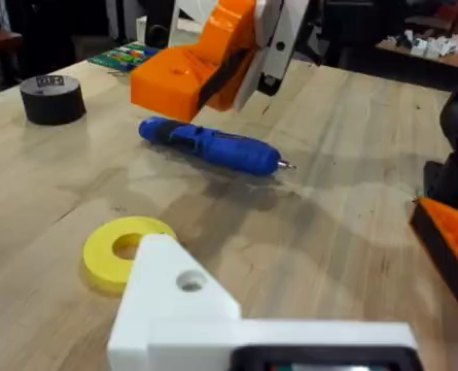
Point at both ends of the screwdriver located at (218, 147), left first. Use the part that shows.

(139, 124) and (294, 169)

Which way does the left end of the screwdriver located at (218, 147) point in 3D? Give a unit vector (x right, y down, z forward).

(-0.91, -0.29, 0.31)

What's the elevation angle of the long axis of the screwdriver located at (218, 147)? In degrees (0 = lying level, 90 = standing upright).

1°.

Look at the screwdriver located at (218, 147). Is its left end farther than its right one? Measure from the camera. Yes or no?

Yes.

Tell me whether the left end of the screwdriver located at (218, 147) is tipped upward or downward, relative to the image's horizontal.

Upward.

